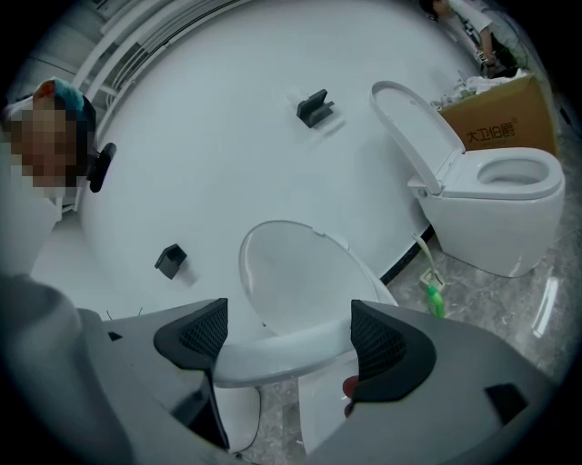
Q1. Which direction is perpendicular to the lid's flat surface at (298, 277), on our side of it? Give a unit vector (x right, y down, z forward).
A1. x=-0.19, y=0.10, z=-0.98

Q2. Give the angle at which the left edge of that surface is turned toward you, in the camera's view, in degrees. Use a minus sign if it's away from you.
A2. -8

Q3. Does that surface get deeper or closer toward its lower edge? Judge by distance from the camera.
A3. Deeper.

